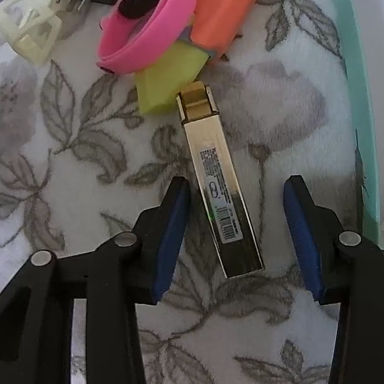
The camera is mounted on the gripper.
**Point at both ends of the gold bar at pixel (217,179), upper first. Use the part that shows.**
(190,83) and (246,274)

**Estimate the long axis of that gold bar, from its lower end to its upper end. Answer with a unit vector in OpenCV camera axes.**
(-0.26, -0.96, 0.12)

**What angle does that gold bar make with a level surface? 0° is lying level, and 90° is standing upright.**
0°.

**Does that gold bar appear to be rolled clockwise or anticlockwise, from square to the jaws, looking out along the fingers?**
Anticlockwise.

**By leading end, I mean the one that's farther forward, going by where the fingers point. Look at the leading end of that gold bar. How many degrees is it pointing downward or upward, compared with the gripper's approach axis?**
54° up.

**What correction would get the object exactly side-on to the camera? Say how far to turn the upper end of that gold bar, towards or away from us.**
Turn it 9° towards us.

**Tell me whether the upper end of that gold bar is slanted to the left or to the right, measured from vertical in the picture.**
Left.

